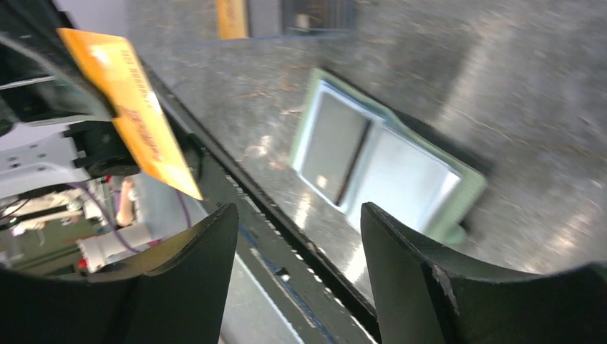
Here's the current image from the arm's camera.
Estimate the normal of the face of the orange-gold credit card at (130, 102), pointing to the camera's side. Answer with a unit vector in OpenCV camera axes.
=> (-0.55, 0.56, -0.62)
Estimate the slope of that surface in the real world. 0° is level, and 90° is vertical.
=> 21 deg
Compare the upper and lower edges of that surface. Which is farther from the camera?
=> Lower
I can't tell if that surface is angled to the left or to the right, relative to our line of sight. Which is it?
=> Left
